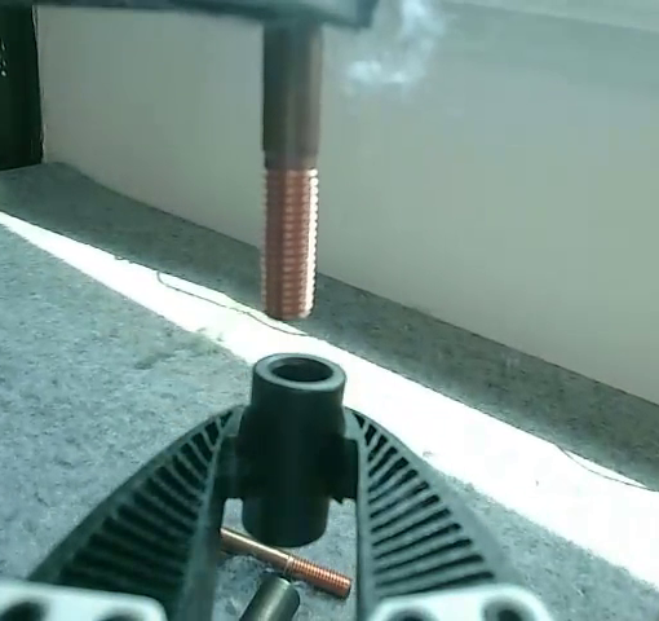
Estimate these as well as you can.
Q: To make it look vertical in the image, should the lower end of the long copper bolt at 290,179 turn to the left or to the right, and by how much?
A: turn it right by 1°
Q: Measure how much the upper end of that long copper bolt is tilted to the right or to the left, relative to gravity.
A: left by 6°
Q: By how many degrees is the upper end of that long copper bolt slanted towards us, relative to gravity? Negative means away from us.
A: -8
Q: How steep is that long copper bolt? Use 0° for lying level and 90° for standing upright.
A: 80°
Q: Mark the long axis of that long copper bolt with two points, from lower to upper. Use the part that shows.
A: 287,319 and 292,21
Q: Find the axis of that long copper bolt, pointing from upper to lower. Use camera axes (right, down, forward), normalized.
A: x=-0.04, y=0.94, z=0.33
